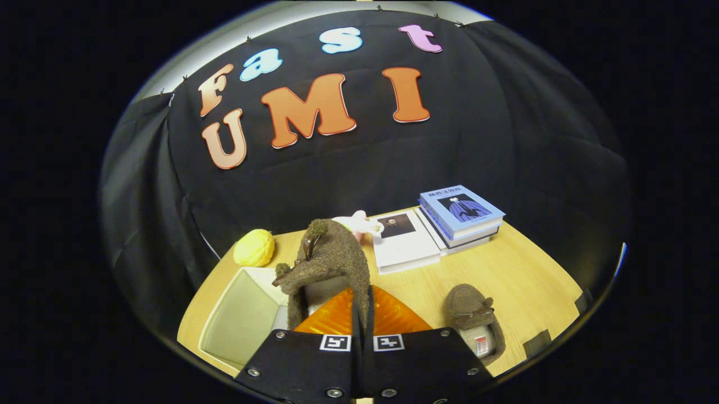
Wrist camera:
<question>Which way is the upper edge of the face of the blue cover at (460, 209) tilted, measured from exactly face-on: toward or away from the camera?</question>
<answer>Away</answer>
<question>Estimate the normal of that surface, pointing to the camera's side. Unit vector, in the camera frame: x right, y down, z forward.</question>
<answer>x=-0.25, y=-0.88, z=-0.40</answer>
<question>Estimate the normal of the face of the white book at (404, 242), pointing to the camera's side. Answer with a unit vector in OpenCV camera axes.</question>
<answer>x=-0.23, y=-0.89, z=-0.40</answer>
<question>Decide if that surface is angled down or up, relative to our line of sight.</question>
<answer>Up</answer>
